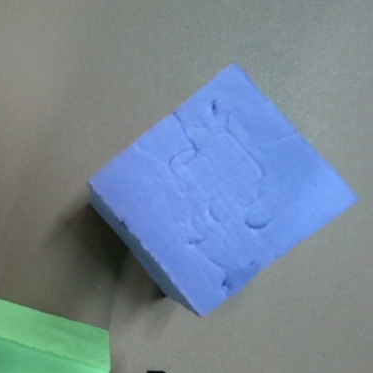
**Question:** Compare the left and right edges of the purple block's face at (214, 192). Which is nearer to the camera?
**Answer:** left

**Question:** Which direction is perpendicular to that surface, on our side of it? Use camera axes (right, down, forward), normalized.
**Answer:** [0.20, -0.15, -0.97]

